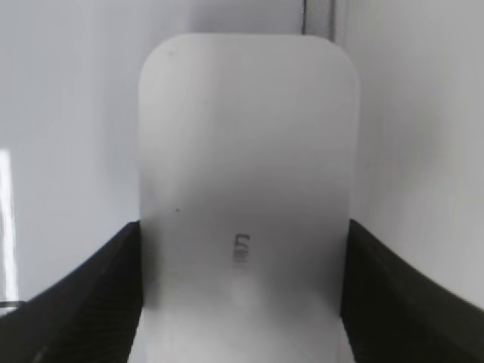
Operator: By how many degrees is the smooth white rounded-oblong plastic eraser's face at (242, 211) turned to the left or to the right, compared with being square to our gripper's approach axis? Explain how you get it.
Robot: Normal (right, down, forward): (-0.02, 0.17, -0.99)
Fingers: (-0.02, -0.45, 0.89)
Result: To the left by 3 degrees.
